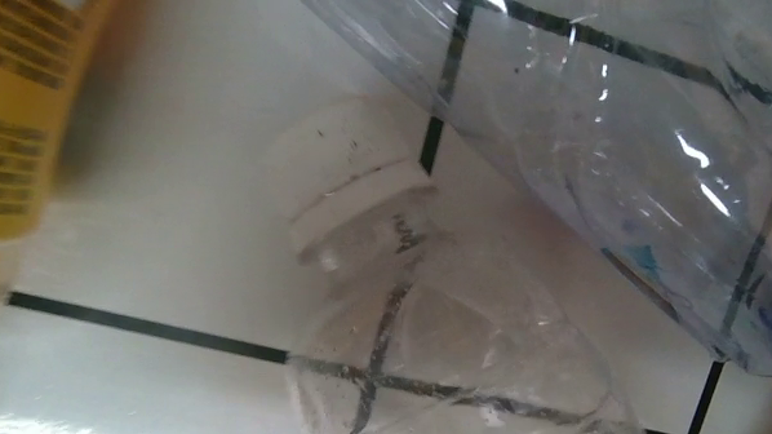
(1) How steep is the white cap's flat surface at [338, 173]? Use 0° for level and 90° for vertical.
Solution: 1 degree.
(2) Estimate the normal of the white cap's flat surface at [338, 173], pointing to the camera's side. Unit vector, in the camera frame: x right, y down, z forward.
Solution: x=0.06, y=-0.01, z=-1.00
